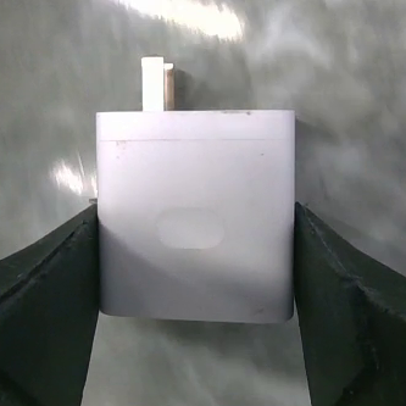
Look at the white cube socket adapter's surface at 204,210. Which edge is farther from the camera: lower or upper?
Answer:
lower
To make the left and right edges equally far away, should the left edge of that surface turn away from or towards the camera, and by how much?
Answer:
turn it towards the camera by 6 degrees
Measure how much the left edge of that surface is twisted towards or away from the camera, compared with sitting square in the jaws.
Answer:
away by 4 degrees
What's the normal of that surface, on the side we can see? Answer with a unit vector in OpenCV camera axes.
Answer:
(-0.11, 0.15, -0.98)
